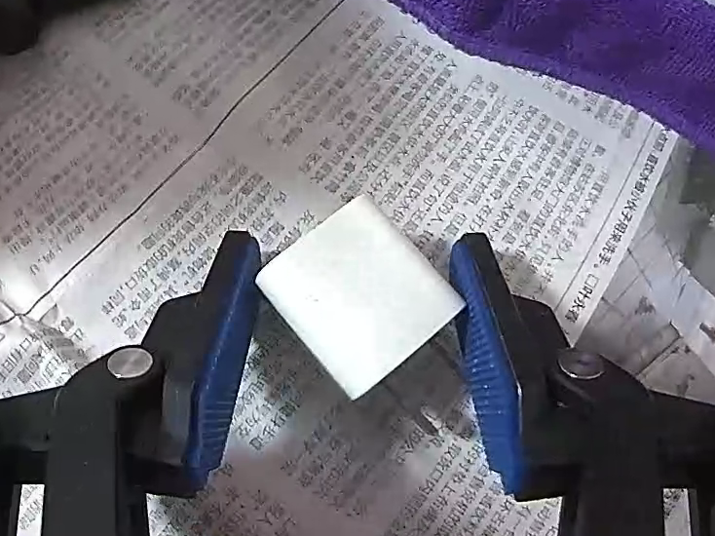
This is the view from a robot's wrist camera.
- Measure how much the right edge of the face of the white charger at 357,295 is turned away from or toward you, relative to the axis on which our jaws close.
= toward me by 1 degree
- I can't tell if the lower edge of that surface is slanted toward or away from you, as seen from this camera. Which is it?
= toward me
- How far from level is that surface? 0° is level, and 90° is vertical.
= 4 degrees
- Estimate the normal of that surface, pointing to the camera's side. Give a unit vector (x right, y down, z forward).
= [-0.02, -0.25, -0.97]
